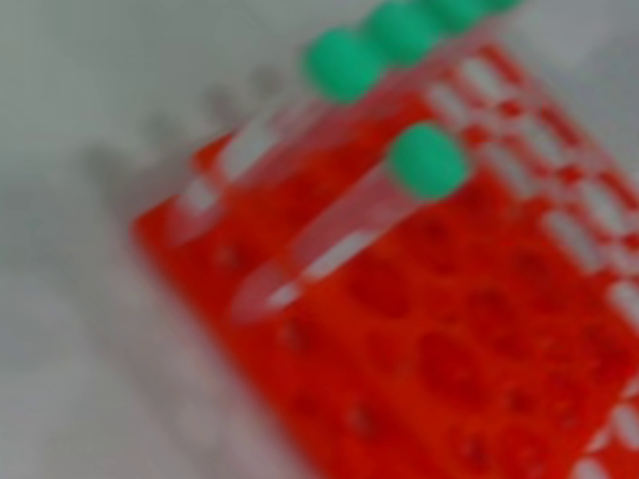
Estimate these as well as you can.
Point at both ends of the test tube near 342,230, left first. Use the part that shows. 234,320 and 454,138
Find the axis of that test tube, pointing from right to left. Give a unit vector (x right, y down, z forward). (-0.56, 0.48, 0.67)
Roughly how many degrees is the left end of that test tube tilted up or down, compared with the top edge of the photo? 40 degrees down
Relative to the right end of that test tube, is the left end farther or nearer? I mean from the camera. farther
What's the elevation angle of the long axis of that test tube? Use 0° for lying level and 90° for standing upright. 88 degrees
